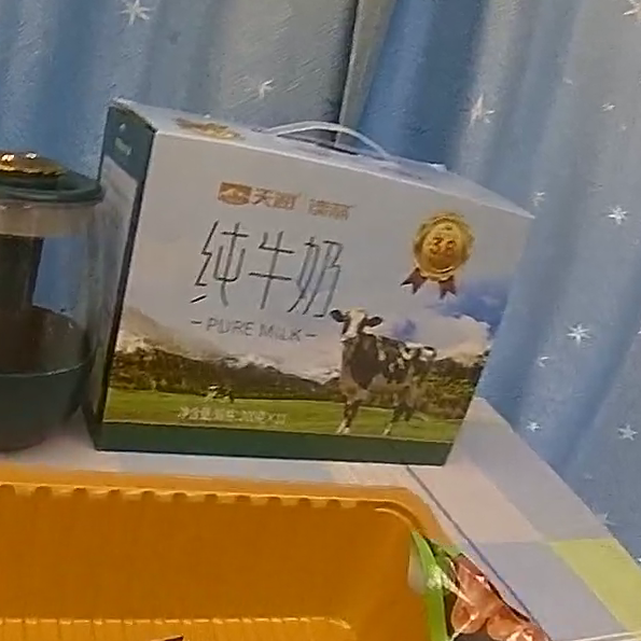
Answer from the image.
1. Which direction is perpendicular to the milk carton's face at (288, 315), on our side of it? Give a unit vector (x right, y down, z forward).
(0.41, 0.37, -0.83)
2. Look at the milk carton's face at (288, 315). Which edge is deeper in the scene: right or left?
right
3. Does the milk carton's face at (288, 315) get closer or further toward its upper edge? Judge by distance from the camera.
closer
